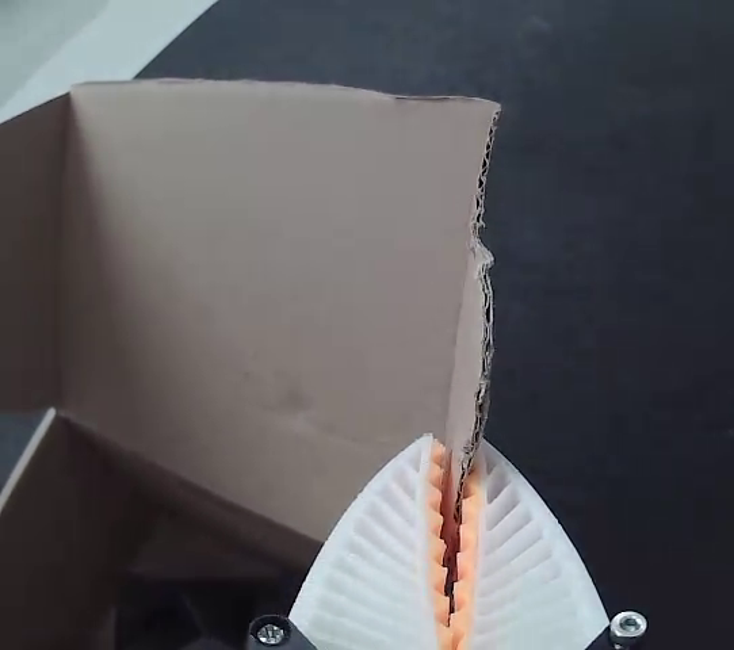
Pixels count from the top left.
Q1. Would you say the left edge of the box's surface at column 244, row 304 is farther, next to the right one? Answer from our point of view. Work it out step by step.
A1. Normal (right, down, forward): (-0.47, 0.21, -0.86)
Result: yes

